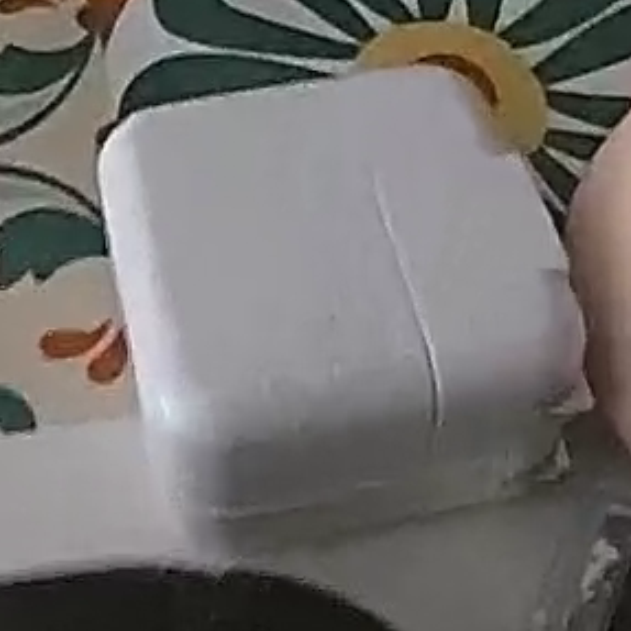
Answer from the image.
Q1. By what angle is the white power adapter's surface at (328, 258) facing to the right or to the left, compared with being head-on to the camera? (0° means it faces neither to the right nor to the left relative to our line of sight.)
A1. To the right by 1°.

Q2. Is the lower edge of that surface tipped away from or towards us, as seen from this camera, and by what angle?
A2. Towards us by 36°.

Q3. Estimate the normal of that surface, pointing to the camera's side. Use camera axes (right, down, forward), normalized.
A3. (0.01, -0.56, -0.83)

